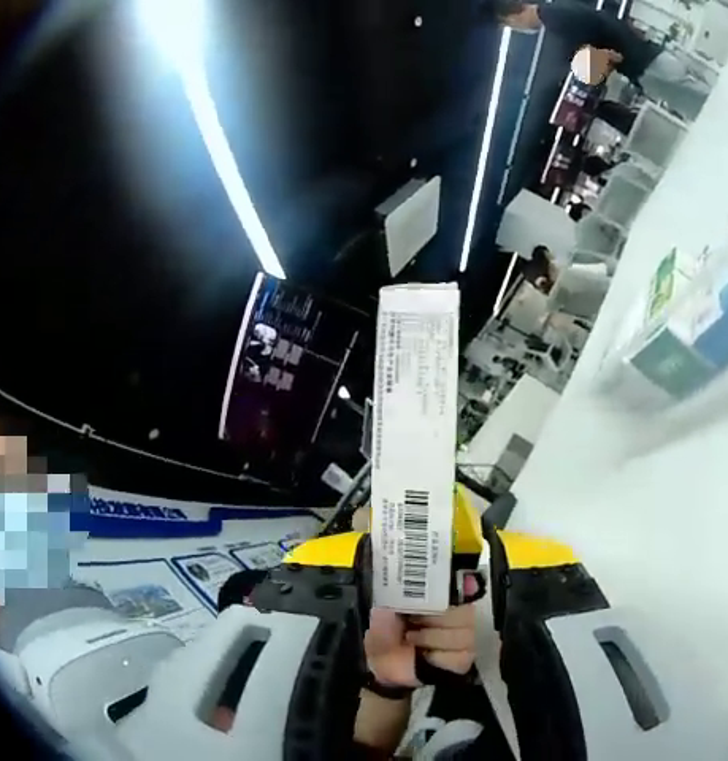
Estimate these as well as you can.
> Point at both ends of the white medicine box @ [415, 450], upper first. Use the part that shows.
[420, 282] and [413, 615]
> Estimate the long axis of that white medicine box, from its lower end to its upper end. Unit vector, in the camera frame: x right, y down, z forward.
(0.04, -0.99, 0.10)
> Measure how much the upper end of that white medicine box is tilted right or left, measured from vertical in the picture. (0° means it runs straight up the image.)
1 degree right.
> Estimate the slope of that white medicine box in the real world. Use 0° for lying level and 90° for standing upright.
31 degrees.
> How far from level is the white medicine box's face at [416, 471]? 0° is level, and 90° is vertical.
87 degrees.
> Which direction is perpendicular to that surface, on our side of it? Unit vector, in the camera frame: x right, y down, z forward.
(-0.26, -0.11, -0.96)
